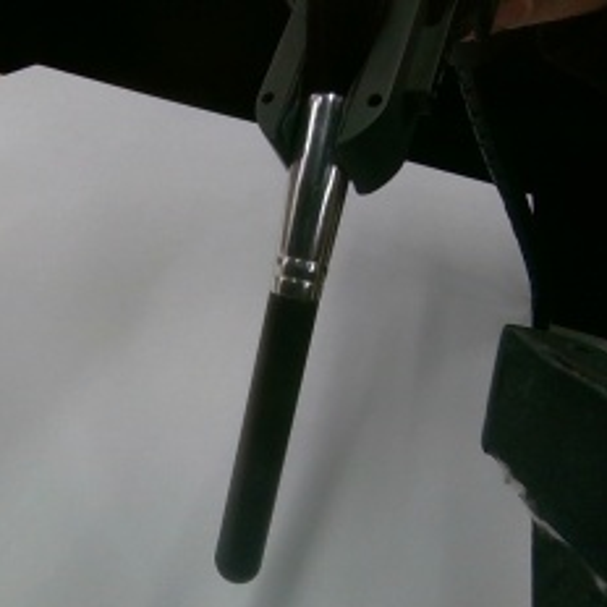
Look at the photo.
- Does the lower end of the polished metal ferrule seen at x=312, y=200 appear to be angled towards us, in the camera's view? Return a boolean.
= true
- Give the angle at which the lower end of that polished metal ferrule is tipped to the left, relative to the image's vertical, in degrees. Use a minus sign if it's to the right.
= 7
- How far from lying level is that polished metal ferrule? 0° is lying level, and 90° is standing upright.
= 49°
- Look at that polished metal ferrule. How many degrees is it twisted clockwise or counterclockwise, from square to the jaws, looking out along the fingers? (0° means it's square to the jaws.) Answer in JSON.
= {"direction": "CW", "degrees": 8}
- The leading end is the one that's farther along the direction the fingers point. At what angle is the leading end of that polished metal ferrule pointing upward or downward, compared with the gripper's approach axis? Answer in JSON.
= {"direction": "up", "degrees": 70}
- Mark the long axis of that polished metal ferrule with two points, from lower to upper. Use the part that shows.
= x=300, y=298 and x=324, y=94
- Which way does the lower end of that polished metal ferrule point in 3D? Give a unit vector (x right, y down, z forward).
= (-0.11, 0.99, -0.09)
